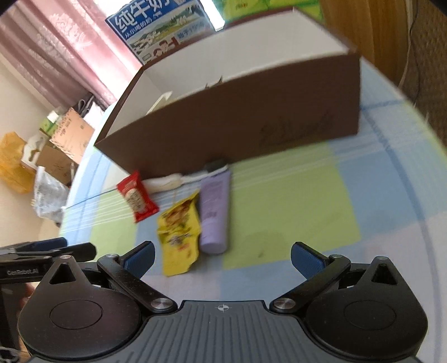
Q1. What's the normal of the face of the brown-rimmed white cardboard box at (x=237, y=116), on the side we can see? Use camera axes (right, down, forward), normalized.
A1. [-0.02, 0.85, -0.53]

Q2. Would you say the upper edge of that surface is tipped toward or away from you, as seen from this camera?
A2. Toward me

